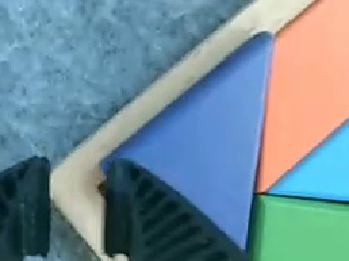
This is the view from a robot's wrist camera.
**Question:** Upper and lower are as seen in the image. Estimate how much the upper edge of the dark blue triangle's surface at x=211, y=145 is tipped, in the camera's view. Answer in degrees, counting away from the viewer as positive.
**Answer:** -4

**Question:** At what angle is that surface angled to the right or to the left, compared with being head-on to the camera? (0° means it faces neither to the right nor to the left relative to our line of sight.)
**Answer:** to the right by 8 degrees

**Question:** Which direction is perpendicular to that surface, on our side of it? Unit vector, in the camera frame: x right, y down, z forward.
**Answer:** [0.08, 0.04, -1.00]

